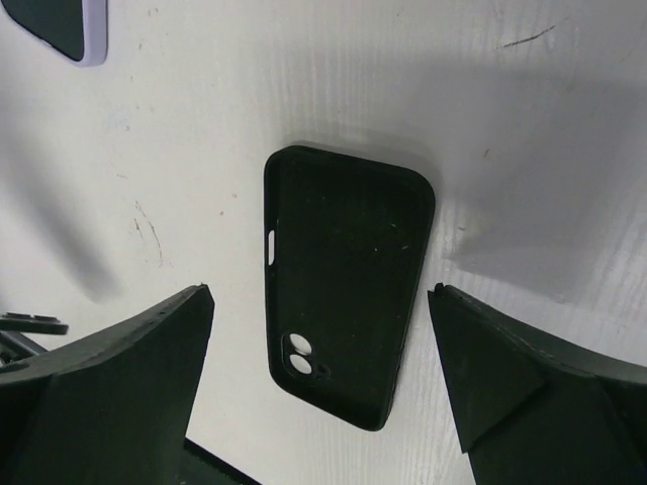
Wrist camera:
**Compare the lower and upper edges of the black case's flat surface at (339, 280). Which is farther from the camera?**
Lower

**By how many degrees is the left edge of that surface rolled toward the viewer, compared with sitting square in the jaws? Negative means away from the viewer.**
-30

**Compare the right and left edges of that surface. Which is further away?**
Left

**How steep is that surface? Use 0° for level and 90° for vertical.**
1 deg

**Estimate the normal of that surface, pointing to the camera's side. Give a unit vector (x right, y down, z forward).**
x=-0.50, y=0.42, z=-0.76

